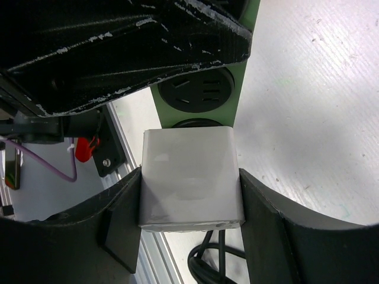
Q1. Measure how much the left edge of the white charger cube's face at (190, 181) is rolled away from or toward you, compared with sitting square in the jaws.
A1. away by 1 deg

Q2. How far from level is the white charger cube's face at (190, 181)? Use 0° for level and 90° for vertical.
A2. 40 deg

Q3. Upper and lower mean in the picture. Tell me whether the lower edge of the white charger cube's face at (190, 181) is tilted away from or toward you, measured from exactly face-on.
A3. toward

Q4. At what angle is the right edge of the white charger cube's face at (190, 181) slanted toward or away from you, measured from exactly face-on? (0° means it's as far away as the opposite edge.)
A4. toward by 3 deg

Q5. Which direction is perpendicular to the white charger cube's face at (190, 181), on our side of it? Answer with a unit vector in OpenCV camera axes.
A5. x=-0.05, y=-0.44, z=-0.90

